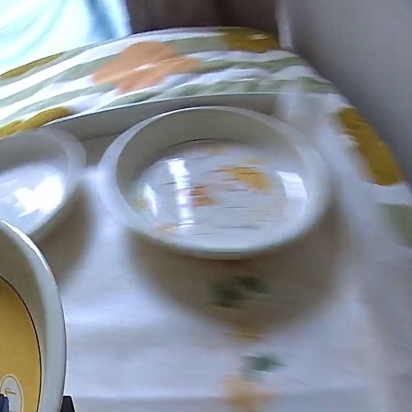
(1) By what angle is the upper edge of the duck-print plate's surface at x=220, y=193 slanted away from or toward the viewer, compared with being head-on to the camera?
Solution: 45 degrees away.
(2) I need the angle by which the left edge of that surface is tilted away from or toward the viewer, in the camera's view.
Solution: 0 degrees.
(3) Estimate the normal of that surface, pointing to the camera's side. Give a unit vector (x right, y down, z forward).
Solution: [-0.03, -0.68, -0.73]
